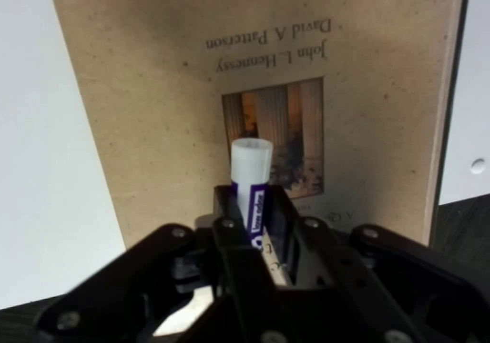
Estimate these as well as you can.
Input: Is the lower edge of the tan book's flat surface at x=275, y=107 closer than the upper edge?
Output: No.
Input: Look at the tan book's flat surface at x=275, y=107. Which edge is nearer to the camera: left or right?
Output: Left.
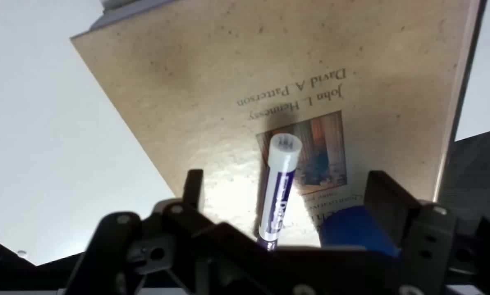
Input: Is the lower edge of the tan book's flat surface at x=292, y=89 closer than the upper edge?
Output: No.
